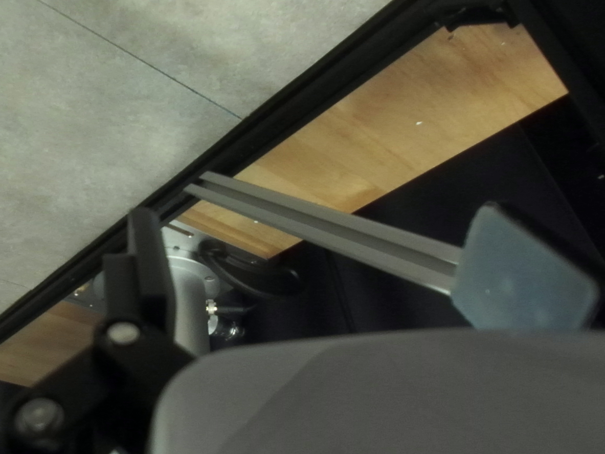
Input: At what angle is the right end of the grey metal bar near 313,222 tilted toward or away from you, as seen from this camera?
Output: Toward by 42 deg.
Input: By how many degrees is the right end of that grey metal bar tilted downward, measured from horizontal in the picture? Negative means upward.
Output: 19
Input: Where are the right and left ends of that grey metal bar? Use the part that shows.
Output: 458,273 and 189,178
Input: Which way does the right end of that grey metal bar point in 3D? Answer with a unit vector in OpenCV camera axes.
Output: (0.71, 0.28, -0.65)
